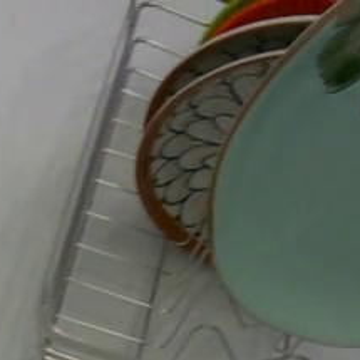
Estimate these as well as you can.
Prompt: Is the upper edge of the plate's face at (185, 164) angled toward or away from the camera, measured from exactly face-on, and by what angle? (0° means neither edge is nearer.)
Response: 43 degrees toward the camera

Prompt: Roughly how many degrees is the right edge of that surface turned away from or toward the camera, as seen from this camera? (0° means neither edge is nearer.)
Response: 3 degrees away from the camera

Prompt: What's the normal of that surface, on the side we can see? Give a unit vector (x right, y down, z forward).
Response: (0.03, 0.70, -0.72)

